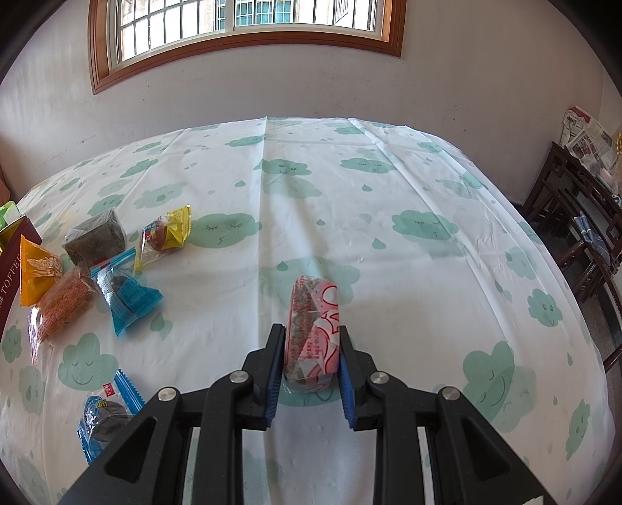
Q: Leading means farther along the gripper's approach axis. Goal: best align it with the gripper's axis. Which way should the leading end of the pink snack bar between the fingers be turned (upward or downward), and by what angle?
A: turn it 41 deg down
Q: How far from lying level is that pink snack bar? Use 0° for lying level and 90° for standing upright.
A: 5 deg
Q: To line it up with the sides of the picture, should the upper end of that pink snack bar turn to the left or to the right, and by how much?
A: turn it 2 deg left
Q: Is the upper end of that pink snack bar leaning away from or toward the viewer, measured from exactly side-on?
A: away
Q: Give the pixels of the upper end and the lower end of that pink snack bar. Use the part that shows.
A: (314, 275) and (311, 391)
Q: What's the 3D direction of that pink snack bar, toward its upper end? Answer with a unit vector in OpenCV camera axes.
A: x=0.03, y=-0.78, z=0.62
